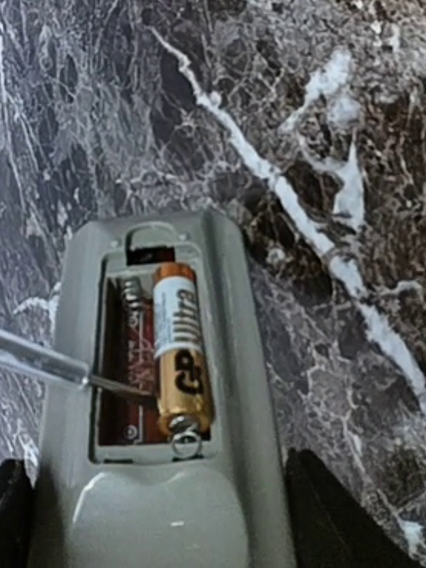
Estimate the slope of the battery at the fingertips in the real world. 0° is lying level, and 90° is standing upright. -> 32°
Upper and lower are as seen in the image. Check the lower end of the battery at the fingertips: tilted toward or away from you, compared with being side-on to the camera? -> toward
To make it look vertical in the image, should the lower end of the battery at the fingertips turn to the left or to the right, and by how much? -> turn it 5° left
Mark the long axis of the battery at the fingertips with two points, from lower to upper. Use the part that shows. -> (188,438) and (171,262)
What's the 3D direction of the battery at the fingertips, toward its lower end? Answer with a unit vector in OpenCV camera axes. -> (0.13, 0.77, -0.62)
